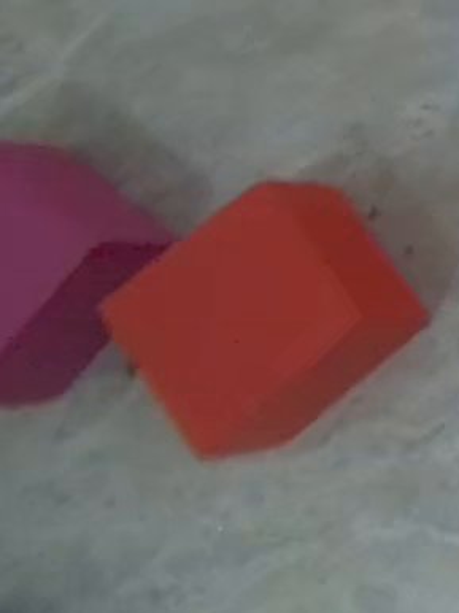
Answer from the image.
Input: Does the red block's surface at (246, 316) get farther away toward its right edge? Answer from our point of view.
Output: no
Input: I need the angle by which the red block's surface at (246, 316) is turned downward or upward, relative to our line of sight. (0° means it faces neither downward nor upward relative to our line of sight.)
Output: 3 degrees upward
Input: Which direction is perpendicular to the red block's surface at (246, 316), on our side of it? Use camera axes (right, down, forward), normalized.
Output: (-0.67, -0.04, -0.74)
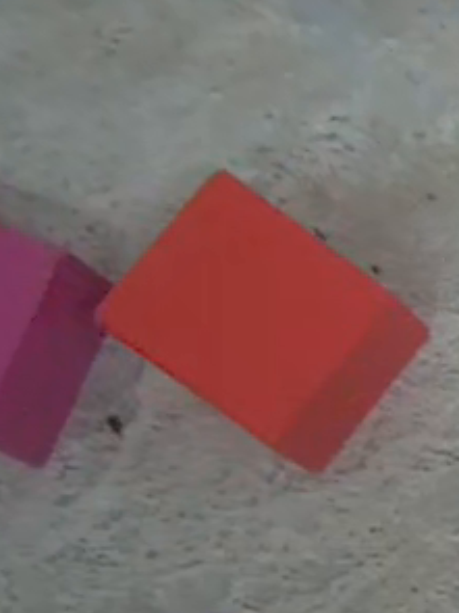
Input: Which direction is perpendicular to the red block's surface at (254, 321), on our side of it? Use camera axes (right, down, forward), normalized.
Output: (-0.40, -0.32, -0.86)
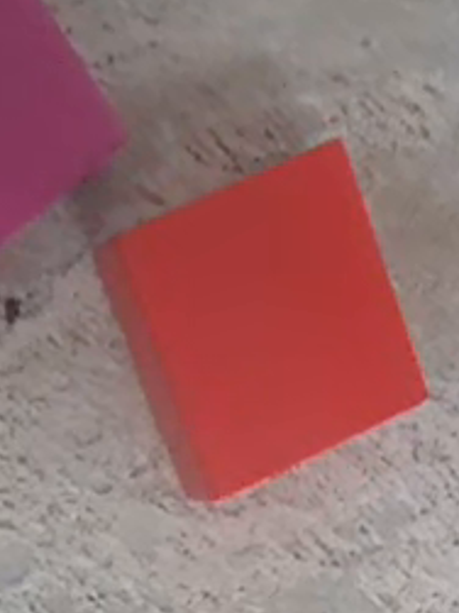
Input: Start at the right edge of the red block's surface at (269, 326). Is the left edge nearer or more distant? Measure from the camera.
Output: nearer
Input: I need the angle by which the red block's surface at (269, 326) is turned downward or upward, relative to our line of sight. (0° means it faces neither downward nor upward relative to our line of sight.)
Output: 3 degrees upward
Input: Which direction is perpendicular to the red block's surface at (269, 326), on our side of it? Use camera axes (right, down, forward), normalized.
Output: (0.26, -0.07, -0.96)
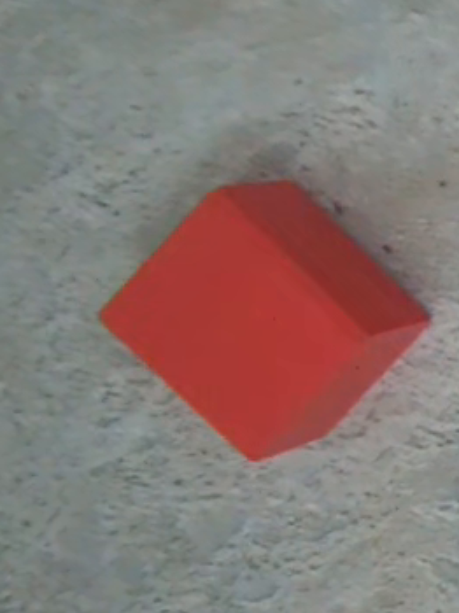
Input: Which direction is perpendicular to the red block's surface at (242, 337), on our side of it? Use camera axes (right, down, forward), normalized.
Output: (-0.64, 0.18, -0.75)
